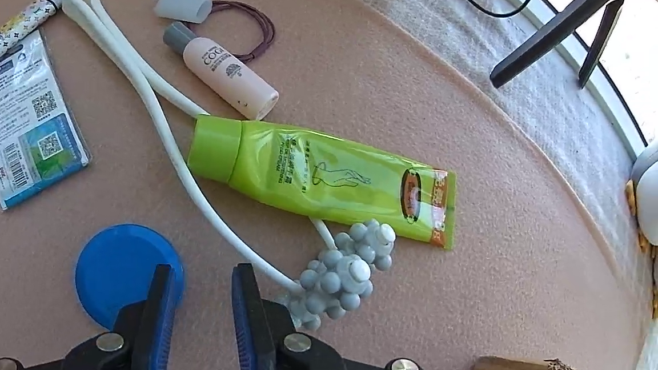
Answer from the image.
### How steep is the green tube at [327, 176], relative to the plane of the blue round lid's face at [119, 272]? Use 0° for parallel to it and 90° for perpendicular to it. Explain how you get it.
Ends: right [461, 214]; left [191, 142]
Axis, left to right (right, down, forward): (0.85, 0.21, 0.48)
Other normal: (0.31, -0.28, -0.91)
Result: 13°

